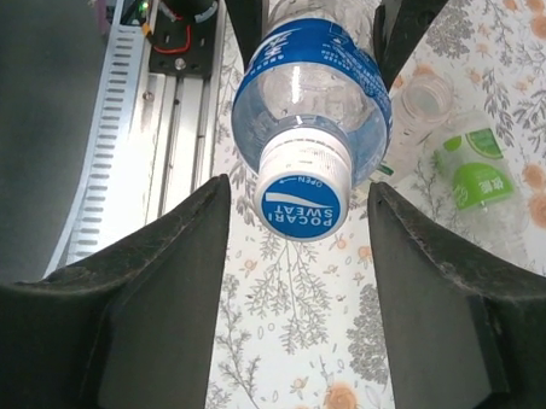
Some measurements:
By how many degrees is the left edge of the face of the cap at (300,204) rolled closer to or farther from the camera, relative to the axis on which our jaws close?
Farther by 4°
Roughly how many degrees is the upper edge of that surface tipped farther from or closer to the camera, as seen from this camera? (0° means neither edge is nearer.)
Closer by 35°
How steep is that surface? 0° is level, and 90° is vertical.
51°
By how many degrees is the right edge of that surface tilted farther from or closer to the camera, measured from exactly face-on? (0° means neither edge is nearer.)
Closer by 6°
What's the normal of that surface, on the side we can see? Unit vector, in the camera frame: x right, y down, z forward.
(-0.14, 0.58, -0.81)
